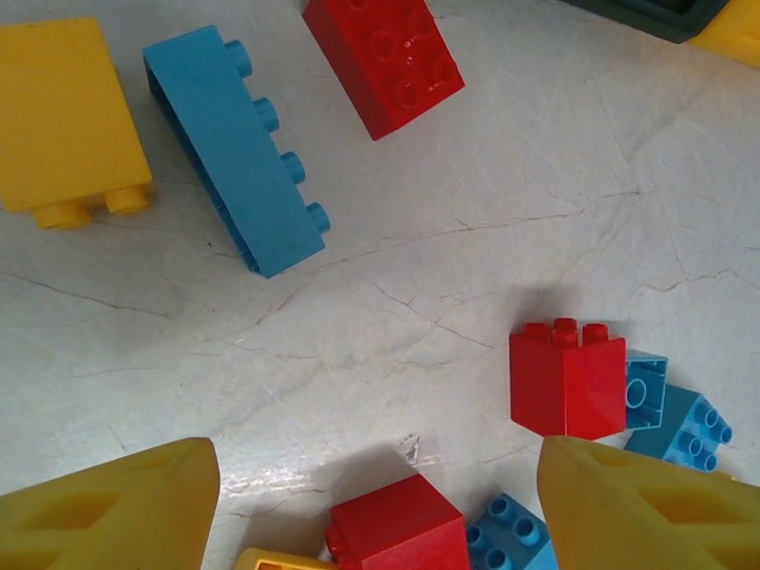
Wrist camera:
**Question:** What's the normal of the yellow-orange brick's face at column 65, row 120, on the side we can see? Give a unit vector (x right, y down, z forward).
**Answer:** (0.40, 0.08, -0.91)

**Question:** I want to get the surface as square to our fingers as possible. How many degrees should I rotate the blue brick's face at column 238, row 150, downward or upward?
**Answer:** Turn it down by 20°.

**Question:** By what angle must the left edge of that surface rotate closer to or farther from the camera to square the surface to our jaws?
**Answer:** Turn it farther from the camera by 22°.

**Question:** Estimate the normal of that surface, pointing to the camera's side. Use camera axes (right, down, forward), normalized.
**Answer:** (0.38, 0.09, -0.92)

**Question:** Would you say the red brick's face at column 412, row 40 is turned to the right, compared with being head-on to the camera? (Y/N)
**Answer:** Y

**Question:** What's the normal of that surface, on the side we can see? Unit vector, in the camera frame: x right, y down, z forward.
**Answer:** (0.39, 0.11, -0.92)

